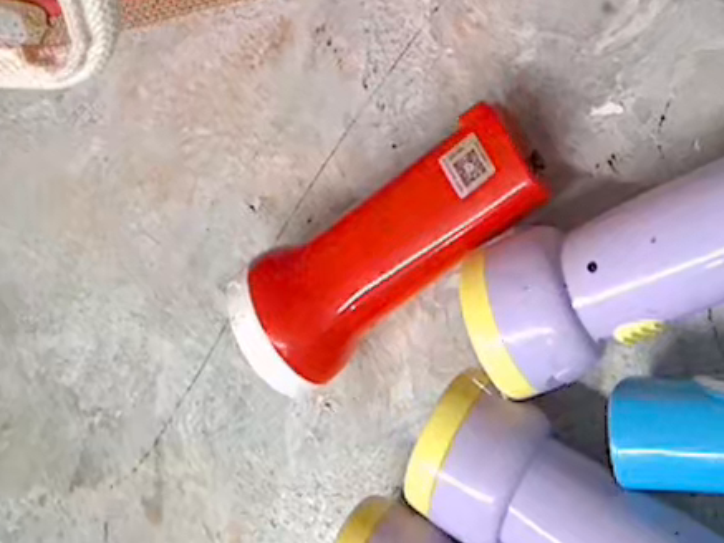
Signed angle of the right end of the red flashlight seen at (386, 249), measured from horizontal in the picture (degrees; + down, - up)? -39
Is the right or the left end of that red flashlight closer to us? The right end
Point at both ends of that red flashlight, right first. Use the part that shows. (521, 139) and (247, 361)
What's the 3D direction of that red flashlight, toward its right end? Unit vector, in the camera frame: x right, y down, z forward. (0.77, -0.57, -0.30)
